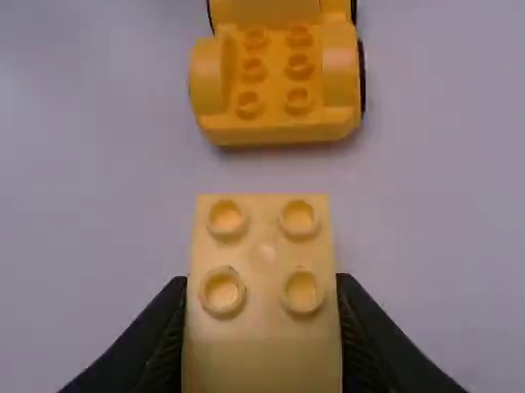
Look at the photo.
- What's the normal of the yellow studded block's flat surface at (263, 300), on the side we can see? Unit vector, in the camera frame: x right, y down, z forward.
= x=-0.07, y=-0.43, z=-0.90
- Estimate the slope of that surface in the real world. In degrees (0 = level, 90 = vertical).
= 7 degrees
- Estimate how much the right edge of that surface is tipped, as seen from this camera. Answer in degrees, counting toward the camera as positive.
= 4
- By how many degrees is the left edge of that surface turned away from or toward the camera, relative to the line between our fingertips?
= 3 degrees away from the camera
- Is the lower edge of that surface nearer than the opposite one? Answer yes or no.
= yes
